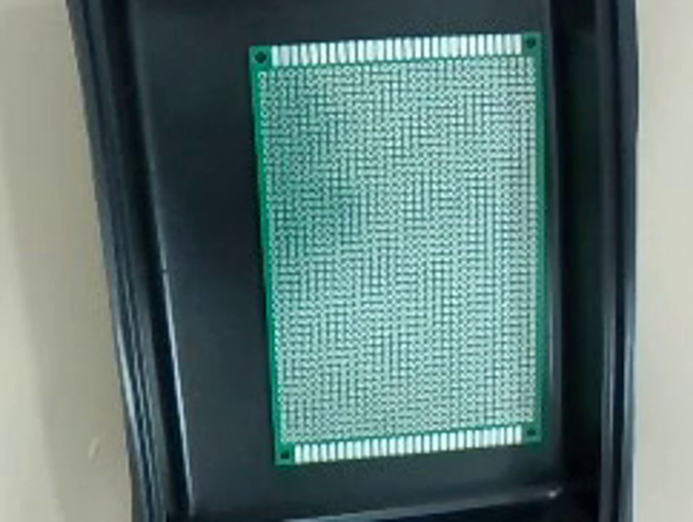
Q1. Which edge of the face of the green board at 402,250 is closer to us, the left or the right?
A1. Left

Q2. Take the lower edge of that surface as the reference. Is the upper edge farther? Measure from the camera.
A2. No

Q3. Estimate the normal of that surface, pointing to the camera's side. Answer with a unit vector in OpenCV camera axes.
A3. (0.12, 0.24, -0.96)

